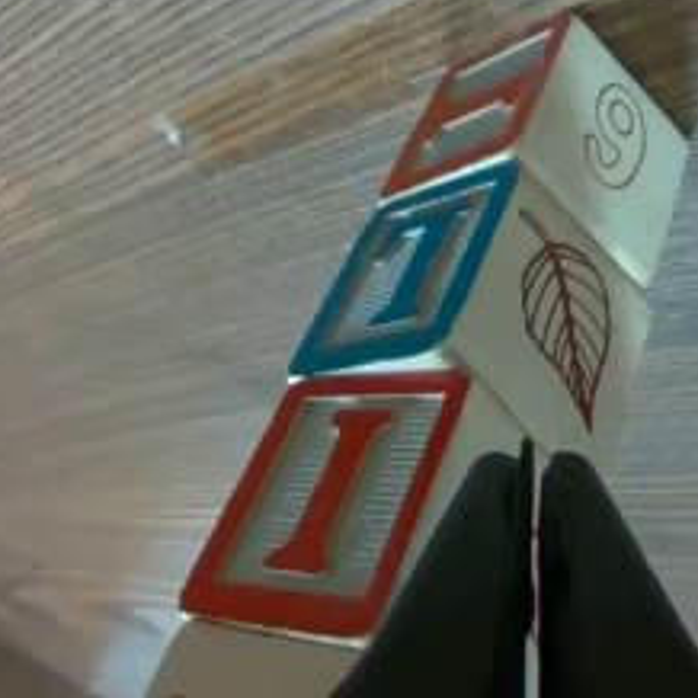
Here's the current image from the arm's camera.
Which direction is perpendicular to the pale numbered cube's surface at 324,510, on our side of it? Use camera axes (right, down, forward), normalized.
[-0.61, -0.60, -0.52]
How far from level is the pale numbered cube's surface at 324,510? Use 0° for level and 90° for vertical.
89 degrees
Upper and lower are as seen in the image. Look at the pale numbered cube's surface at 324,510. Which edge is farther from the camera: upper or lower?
Upper
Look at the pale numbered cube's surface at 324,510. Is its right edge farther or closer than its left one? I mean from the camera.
Closer
